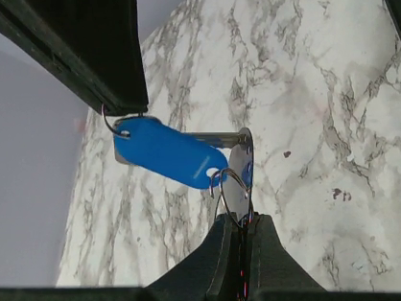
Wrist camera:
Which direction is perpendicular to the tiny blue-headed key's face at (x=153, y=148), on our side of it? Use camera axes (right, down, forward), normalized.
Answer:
x=0.10, y=0.28, z=-0.95
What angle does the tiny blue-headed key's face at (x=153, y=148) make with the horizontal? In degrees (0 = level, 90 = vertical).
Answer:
71°
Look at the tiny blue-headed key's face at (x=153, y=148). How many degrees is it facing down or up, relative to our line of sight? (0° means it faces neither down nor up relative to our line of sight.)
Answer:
16° down
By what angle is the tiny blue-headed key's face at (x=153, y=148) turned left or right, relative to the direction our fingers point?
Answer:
17° right
